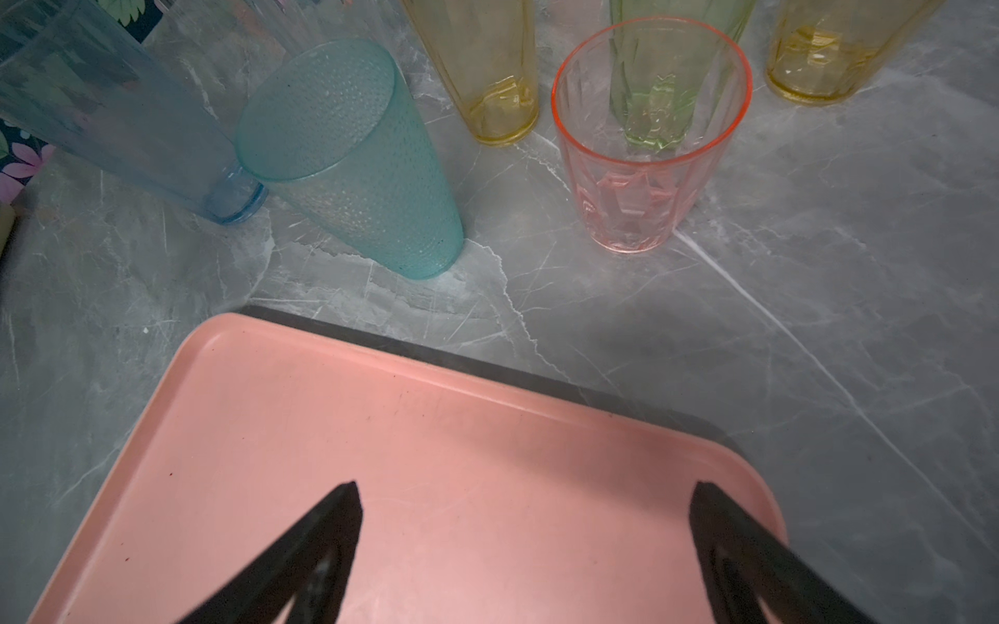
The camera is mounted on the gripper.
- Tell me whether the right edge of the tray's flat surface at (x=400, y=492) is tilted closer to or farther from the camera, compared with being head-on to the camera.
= Closer to the camera.
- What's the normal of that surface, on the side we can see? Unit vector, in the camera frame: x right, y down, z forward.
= (-0.25, -0.34, -0.91)
